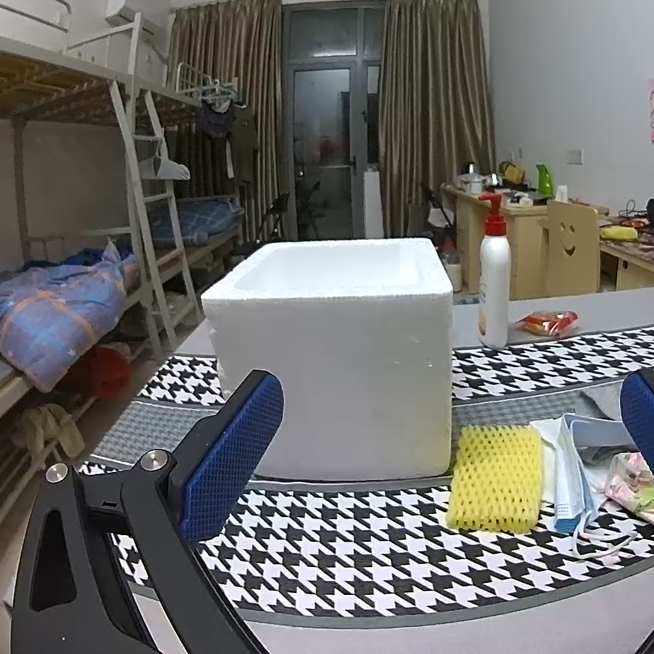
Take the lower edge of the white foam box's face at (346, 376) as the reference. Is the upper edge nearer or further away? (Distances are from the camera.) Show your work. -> Normal (right, down, forward): [-0.14, 0.39, -0.91]
Result: Nearer
